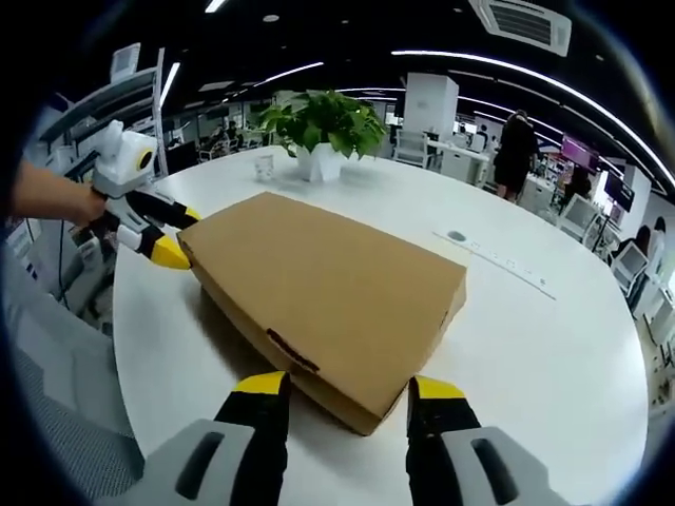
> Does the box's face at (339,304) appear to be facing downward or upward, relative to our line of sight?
Up
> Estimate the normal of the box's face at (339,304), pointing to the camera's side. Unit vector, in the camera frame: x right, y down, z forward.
x=-0.02, y=-0.82, z=-0.57
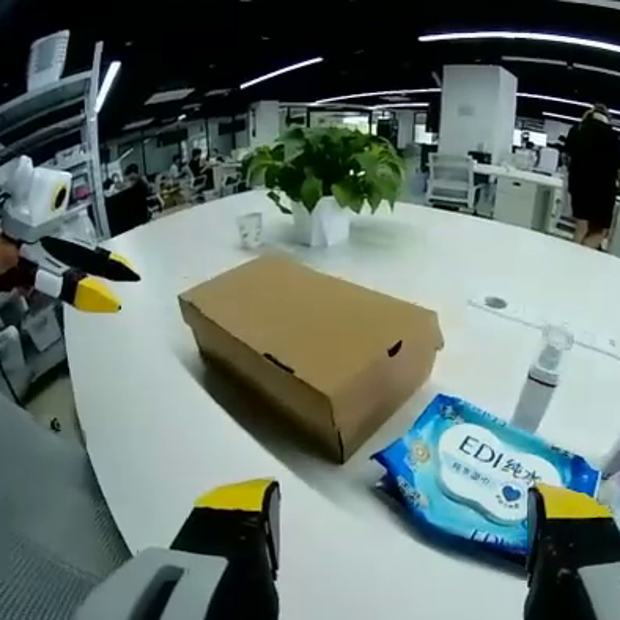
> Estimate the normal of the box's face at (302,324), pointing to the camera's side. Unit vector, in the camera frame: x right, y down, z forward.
x=-0.11, y=-0.87, z=-0.49
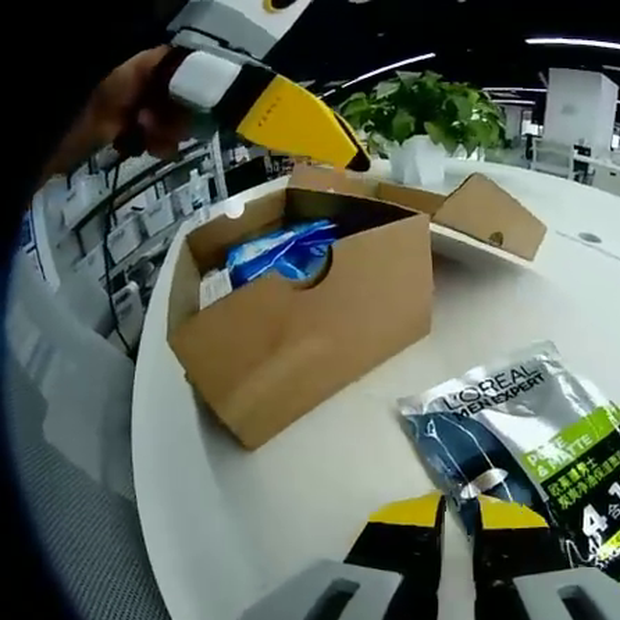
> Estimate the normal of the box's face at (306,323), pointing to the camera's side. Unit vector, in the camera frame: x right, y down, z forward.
x=0.39, y=0.38, z=-0.84
